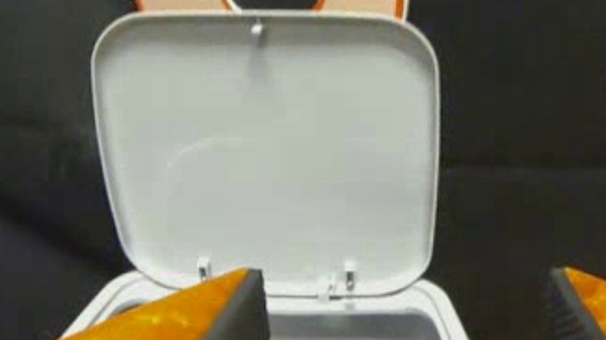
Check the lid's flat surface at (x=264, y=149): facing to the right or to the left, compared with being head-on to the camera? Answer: To the left.
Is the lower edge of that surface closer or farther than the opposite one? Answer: Farther.
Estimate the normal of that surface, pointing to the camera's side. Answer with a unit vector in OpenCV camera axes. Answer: [-0.09, 0.43, -0.90]
